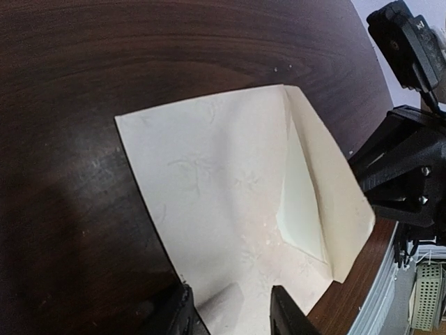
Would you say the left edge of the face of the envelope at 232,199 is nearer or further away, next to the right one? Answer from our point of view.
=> nearer
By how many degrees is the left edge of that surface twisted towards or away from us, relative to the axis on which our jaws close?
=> 37 deg towards
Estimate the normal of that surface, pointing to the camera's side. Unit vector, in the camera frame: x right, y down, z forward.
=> [0.57, -0.12, -0.81]
